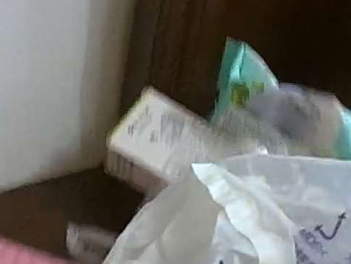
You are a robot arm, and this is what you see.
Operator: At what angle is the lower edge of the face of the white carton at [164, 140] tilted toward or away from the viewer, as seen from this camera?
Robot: 31° toward the viewer
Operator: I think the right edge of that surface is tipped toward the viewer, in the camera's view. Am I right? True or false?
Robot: False
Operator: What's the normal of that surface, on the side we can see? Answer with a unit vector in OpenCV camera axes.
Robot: x=0.17, y=-0.53, z=-0.83
